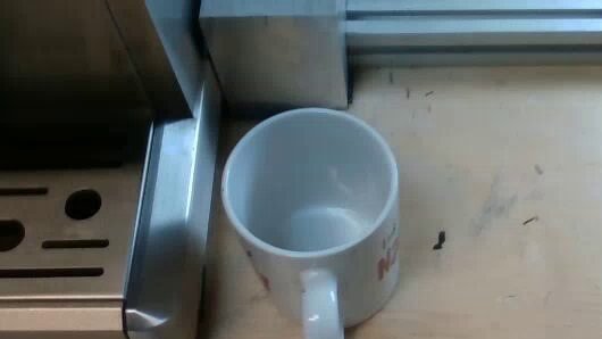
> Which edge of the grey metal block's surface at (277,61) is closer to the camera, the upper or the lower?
The upper edge
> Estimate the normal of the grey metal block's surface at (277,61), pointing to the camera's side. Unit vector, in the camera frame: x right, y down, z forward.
(-0.05, 0.81, -0.58)
